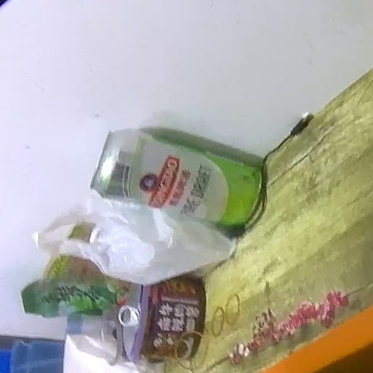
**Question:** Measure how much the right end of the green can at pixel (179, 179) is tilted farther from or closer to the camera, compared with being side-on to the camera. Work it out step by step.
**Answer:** Ends: right (260, 203); left (99, 158)
Axis, left to right (right, down, forward): (0.93, 0.30, 0.21)
Result: 12° farther

